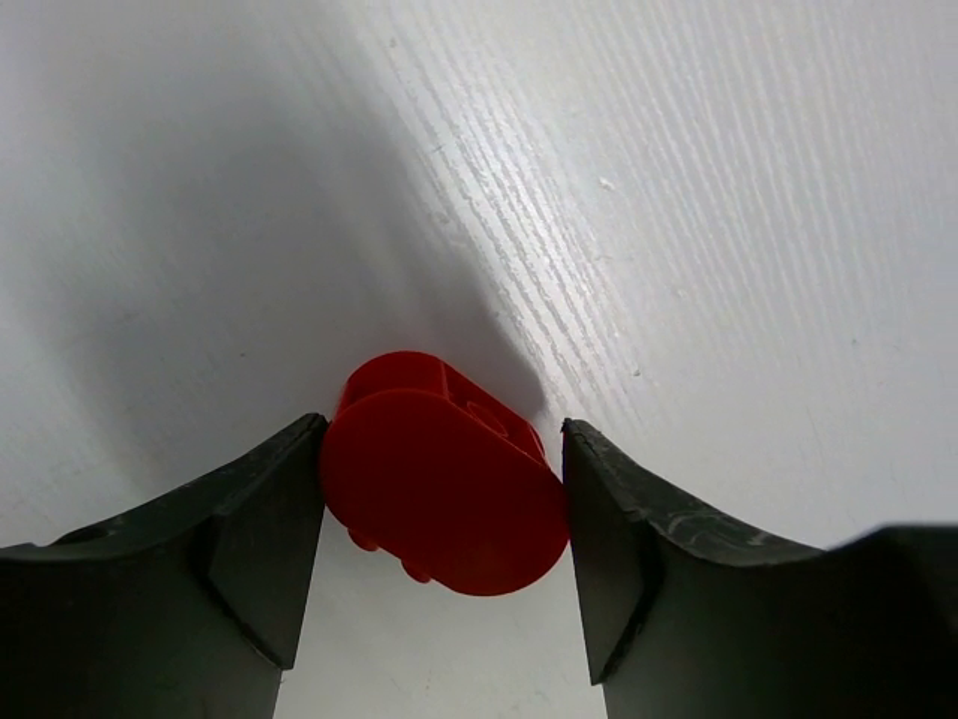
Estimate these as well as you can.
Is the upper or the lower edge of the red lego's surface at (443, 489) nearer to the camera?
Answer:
Upper
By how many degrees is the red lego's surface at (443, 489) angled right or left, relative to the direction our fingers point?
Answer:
Right by 4 deg
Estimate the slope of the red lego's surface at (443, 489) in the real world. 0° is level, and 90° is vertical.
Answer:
6 deg
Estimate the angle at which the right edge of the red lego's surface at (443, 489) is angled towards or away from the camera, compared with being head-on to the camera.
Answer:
0 deg
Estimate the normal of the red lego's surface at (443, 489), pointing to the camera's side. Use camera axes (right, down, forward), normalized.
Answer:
(0.06, 0.26, -0.96)
